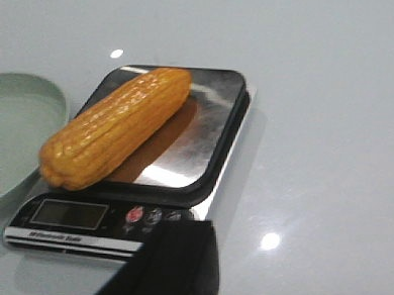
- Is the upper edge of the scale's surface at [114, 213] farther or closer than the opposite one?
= Farther
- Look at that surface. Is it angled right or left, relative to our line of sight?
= Left
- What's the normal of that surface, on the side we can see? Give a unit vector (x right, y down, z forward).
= [-0.28, -0.61, -0.74]
